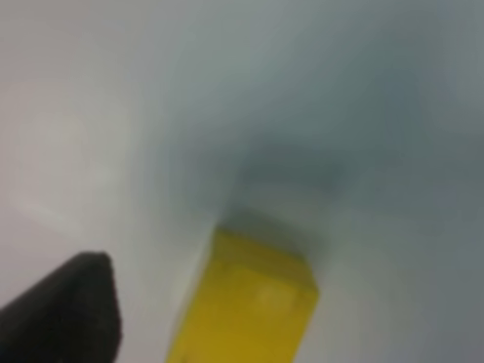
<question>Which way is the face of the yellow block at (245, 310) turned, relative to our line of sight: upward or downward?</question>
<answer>Downward.</answer>
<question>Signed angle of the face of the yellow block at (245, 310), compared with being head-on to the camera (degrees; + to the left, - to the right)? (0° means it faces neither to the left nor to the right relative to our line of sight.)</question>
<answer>-2</answer>
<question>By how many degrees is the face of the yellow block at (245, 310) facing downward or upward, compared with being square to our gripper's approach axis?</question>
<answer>18 degrees upward.</answer>
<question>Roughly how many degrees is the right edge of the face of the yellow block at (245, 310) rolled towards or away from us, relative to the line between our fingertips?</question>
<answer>8 degrees away from us.</answer>
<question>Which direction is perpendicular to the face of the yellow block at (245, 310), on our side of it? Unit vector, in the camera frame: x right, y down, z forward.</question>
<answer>(0.02, 0.16, -0.99)</answer>
